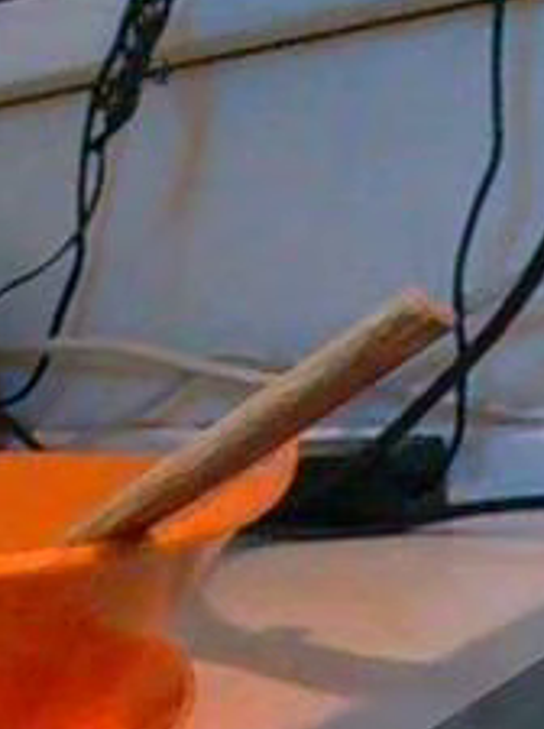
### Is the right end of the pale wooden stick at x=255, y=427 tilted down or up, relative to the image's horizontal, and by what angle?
up by 34°

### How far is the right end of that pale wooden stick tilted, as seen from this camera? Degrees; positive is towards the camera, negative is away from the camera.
27

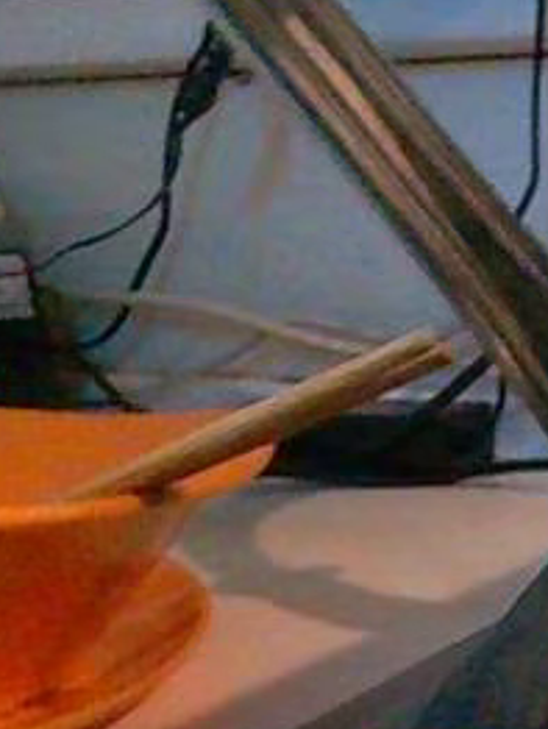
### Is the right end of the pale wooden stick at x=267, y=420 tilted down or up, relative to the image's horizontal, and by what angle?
up by 23°

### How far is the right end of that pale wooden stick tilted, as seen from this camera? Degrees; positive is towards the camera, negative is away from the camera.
38

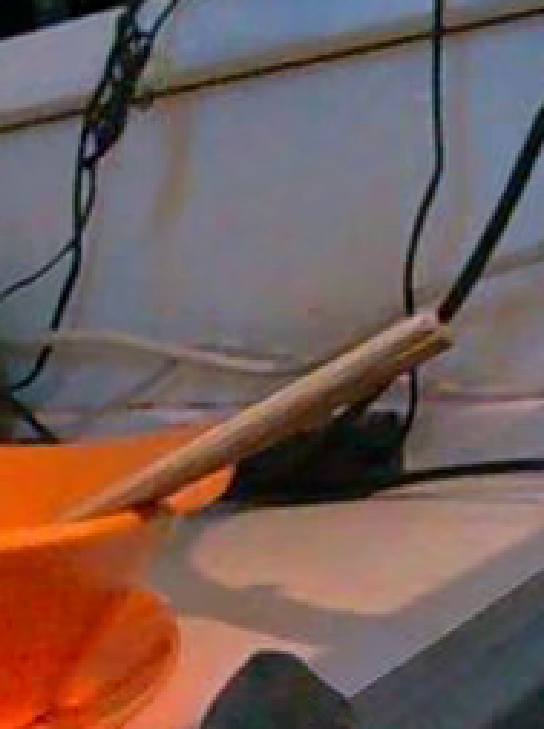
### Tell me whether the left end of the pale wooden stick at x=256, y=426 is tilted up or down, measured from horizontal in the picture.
down

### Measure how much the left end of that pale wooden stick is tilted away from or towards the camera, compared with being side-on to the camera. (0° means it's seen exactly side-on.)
away from the camera by 21°

